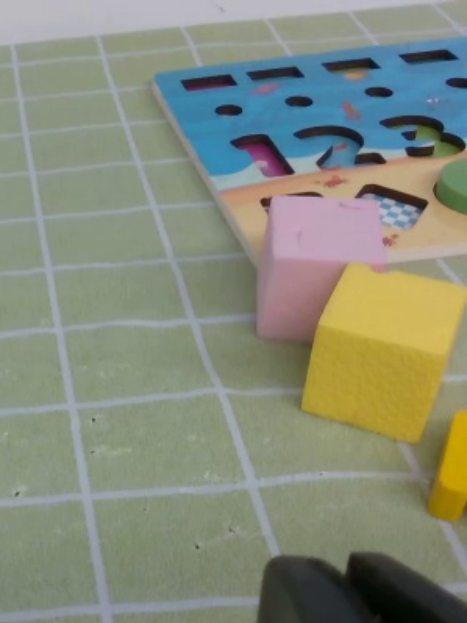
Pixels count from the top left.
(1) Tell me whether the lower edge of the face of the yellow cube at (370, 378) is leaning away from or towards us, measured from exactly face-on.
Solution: Away
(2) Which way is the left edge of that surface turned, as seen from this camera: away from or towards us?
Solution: Away
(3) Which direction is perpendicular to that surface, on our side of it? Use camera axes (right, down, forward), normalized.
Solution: x=-0.34, y=0.51, z=-0.79
